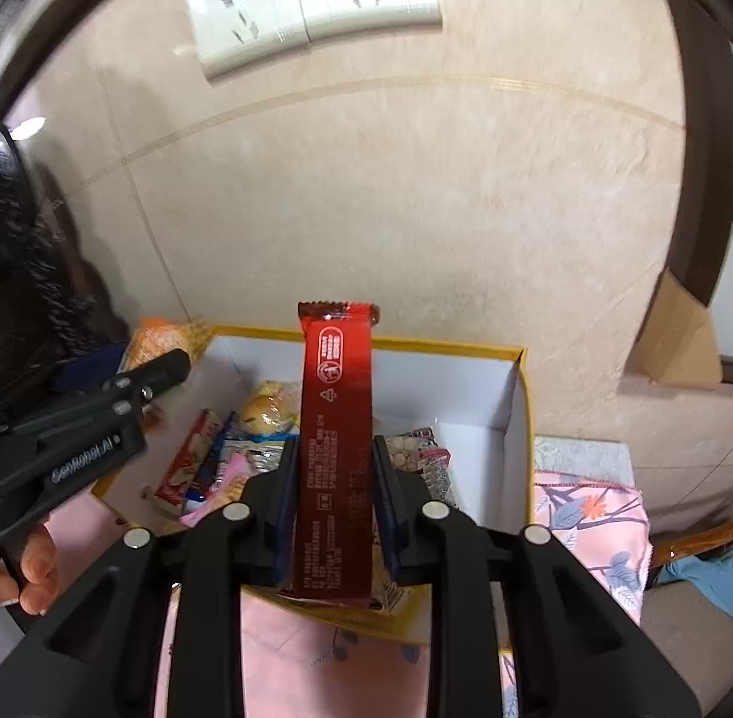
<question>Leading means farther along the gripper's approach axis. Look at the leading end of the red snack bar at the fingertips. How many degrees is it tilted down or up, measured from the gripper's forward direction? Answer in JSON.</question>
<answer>{"direction": "up", "degrees": 46}</answer>
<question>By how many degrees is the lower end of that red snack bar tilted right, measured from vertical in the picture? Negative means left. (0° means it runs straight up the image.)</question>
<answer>-2</answer>
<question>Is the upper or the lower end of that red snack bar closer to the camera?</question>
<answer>Lower</answer>
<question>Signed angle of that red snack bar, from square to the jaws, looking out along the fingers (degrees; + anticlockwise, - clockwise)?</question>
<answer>-3</answer>
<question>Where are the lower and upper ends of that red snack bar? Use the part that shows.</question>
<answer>x=330, y=599 and x=340, y=302</answer>
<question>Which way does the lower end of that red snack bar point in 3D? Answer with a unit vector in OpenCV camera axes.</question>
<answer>[0.01, 0.87, -0.50]</answer>
